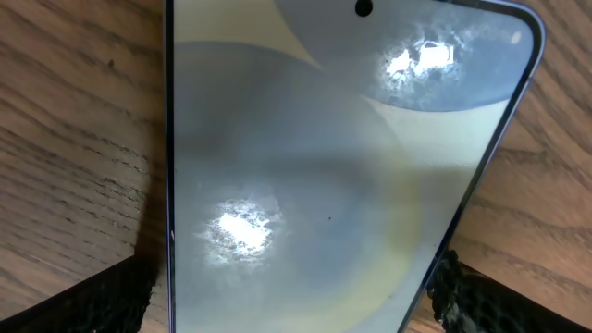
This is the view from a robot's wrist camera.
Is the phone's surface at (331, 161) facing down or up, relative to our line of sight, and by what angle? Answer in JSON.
{"direction": "down", "degrees": 25}
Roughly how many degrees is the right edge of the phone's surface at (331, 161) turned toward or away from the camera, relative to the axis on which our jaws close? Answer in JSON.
{"direction": "away", "degrees": 1}
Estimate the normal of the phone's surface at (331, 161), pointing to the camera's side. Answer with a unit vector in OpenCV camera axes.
(0.01, 0.43, -0.90)
